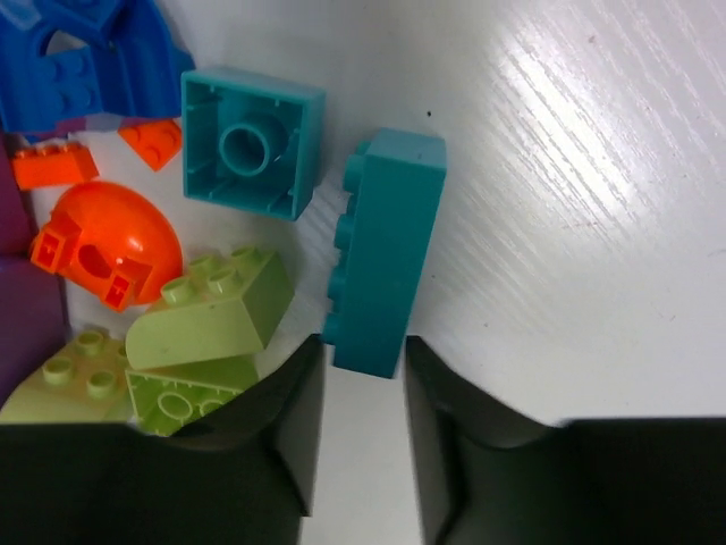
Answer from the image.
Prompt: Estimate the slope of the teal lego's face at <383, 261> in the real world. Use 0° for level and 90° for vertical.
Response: 1 degree

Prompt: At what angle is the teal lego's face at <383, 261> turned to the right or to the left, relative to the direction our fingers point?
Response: 8 degrees to the left

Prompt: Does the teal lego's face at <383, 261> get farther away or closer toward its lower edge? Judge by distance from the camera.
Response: farther away

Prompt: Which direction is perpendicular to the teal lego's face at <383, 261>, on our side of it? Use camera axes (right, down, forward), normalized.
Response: [-0.14, 0.45, -0.88]

